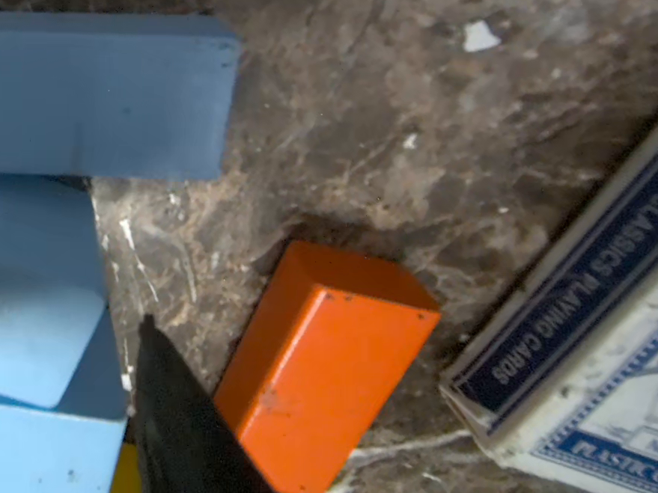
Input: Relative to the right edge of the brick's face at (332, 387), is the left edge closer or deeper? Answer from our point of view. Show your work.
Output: Normal (right, down, forward): (0.39, 0.60, -0.70)
Result: Closer.
